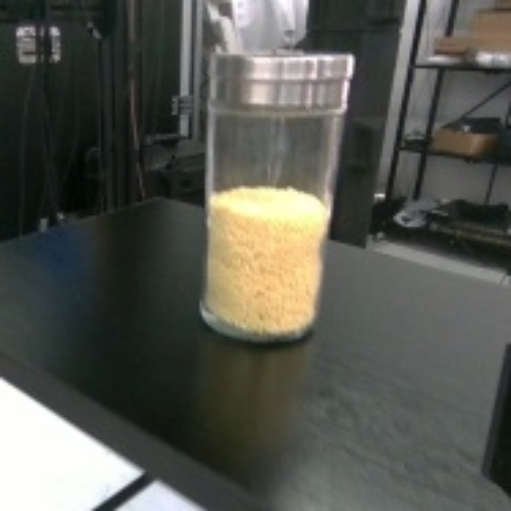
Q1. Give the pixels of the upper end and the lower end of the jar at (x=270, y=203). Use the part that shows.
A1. (x=282, y=53) and (x=259, y=341)

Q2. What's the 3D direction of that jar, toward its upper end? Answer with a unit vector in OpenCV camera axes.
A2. x=0.06, y=-0.94, z=-0.35

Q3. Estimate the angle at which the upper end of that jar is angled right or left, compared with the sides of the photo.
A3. 4° right.

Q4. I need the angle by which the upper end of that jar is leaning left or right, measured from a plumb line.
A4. 2° left.

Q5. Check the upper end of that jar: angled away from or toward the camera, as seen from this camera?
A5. Toward.

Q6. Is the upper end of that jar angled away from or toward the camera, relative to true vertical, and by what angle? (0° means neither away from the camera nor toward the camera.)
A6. 1° toward.

